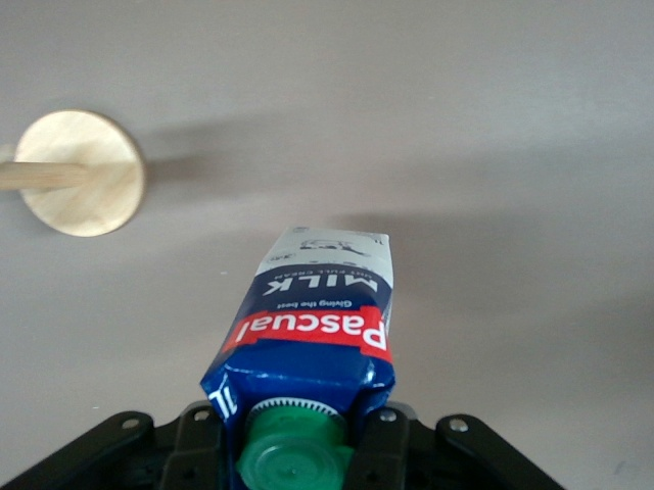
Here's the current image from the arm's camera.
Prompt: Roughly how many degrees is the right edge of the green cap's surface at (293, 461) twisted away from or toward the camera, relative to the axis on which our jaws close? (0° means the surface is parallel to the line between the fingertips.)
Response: 4 deg toward

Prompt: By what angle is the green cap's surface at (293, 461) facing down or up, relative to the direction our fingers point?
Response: 12 deg down

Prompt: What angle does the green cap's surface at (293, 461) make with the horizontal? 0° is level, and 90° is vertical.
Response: 6 deg

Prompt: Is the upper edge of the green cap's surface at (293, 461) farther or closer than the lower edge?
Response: closer

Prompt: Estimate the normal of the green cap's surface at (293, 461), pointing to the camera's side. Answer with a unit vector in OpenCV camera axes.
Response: [-0.07, 0.27, -0.96]

